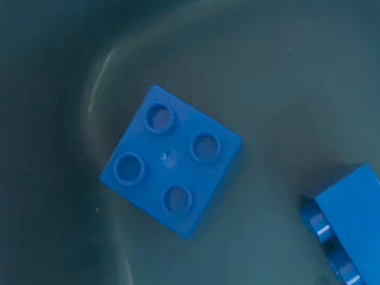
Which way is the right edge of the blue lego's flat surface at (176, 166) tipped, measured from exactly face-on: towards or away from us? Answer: Towards us.
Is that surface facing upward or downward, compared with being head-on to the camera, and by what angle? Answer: 0°.
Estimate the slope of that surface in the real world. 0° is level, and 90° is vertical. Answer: 2°.
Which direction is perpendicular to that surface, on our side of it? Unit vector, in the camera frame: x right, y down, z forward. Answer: x=-0.13, y=-0.05, z=-0.99
